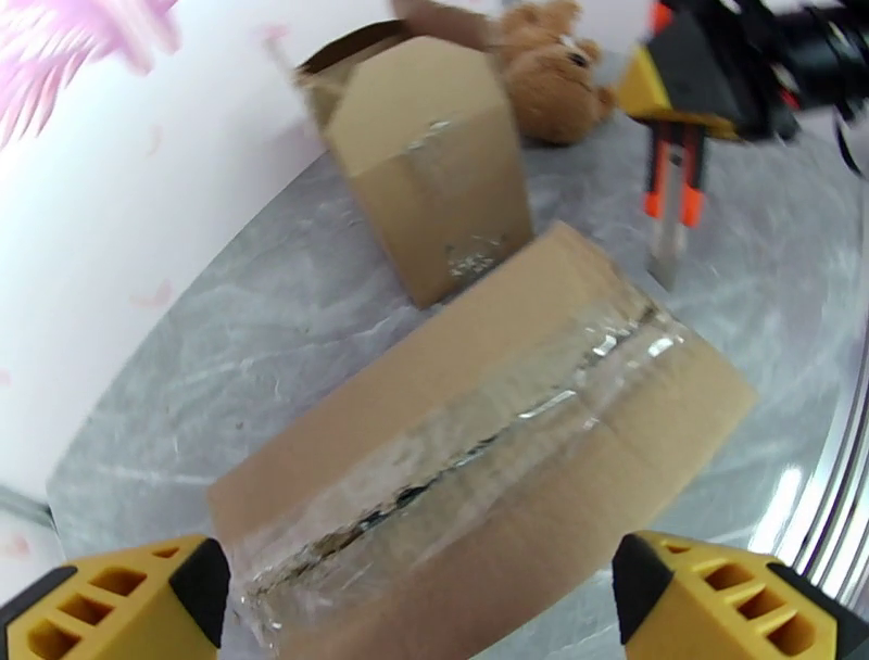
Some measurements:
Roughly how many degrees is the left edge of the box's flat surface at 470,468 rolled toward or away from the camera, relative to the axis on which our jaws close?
17° away
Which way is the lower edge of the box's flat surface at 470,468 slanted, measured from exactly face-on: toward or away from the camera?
toward
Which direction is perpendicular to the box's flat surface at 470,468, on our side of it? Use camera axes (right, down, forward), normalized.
x=-0.26, y=-0.50, z=-0.82
